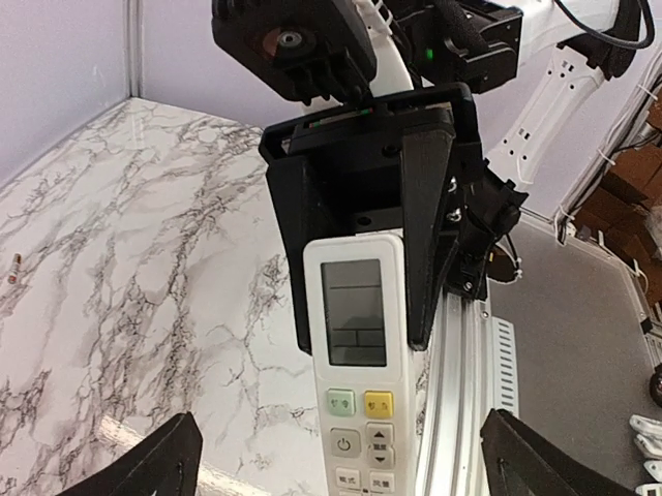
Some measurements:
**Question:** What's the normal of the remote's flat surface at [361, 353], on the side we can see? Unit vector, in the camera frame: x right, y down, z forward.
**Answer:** (-0.36, 0.00, -0.93)

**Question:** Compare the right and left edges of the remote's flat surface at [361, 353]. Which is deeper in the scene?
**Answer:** Left

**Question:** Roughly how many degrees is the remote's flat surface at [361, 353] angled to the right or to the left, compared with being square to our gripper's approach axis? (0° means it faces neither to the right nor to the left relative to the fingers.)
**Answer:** 21° left

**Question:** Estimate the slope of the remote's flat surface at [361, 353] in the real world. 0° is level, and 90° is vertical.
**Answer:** 54°

